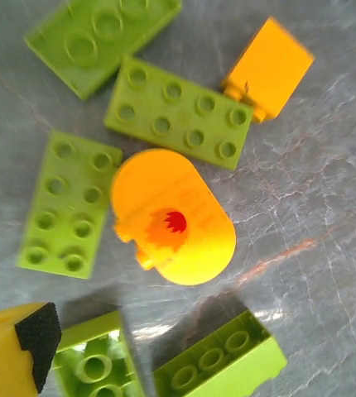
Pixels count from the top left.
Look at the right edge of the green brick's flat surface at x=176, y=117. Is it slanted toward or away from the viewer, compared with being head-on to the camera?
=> away from the viewer
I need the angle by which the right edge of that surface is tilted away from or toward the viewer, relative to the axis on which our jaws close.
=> away from the viewer by 16°
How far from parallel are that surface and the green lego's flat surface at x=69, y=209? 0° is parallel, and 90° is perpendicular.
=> 1°
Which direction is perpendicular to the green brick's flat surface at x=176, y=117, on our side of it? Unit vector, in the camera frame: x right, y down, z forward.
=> [0.16, 0.11, -0.98]
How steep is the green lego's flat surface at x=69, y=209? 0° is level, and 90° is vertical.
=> 0°
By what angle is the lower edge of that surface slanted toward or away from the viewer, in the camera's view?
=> away from the viewer by 7°
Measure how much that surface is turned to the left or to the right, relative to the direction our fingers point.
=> to the right by 18°
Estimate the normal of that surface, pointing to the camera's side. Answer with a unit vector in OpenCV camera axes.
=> [0.17, 0.09, -0.98]
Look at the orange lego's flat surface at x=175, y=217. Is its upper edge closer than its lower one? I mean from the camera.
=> yes
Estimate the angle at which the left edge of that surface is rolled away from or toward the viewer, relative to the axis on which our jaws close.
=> toward the viewer by 14°
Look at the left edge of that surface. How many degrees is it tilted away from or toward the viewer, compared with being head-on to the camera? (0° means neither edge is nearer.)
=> toward the viewer by 7°
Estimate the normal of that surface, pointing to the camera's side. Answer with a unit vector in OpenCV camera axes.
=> [0.13, 0.12, -0.98]
